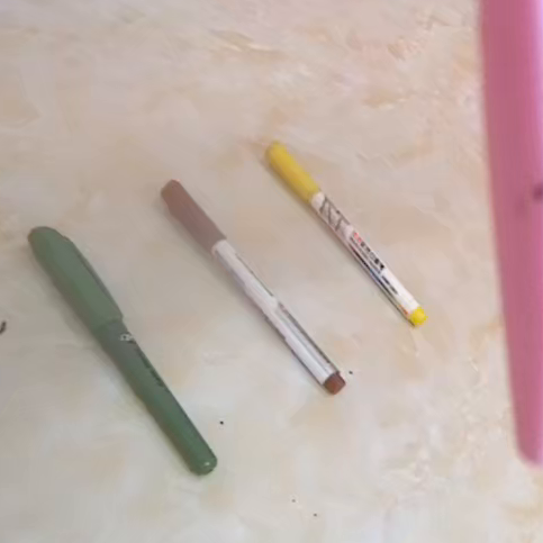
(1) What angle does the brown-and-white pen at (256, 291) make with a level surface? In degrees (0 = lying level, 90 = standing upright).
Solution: 2°
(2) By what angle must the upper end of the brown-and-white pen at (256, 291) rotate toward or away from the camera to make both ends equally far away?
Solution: turn it 20° toward the camera
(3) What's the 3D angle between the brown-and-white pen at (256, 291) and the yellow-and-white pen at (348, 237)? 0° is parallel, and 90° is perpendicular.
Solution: 1°
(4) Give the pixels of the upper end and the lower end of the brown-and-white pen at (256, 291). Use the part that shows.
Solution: (165, 185) and (341, 390)
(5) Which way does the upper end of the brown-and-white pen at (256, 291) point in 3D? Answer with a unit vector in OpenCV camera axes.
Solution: x=-0.61, y=-0.72, z=0.34
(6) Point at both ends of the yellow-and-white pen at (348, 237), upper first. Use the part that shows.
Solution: (269, 146) and (423, 322)
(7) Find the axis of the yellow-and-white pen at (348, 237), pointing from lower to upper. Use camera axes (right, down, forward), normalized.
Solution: x=-0.60, y=-0.72, z=0.35
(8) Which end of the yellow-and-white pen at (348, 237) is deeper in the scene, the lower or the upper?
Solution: upper
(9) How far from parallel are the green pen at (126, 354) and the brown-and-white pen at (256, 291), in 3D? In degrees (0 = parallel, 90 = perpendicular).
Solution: 5°
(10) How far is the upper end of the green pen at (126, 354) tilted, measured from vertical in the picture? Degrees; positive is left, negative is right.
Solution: 35
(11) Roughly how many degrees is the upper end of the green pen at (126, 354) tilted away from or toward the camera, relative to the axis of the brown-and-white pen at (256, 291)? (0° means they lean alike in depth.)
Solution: 2° away
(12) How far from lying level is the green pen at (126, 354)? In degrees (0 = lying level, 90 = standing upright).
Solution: 2°
